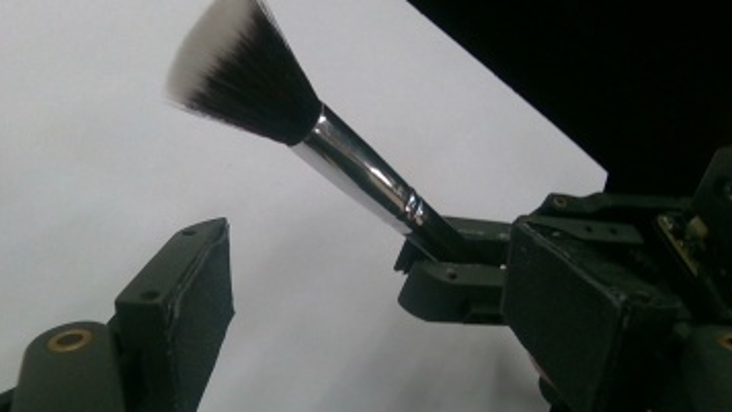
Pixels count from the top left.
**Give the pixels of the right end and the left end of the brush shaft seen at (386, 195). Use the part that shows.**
(466, 265) and (306, 125)

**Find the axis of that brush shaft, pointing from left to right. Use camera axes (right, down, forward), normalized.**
(0.62, 0.51, 0.59)

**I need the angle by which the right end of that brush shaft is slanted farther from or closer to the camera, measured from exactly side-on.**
Farther by 40 degrees

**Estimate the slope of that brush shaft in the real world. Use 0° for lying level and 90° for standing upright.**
23 degrees

